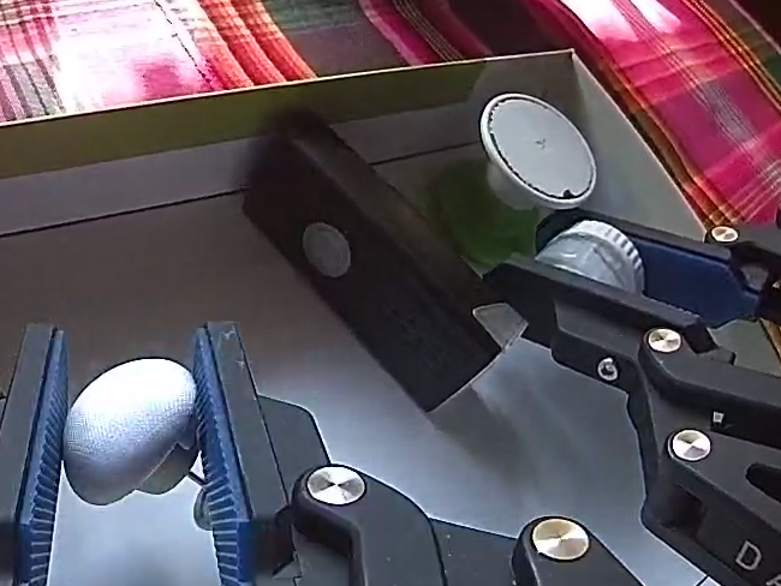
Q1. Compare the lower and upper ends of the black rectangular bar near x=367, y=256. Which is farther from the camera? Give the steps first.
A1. Ends: lower x=470, y=382; upper x=260, y=133
Axis, upper to lower (right, down, forward): (0.65, 0.76, -0.08)
Result: The upper end.

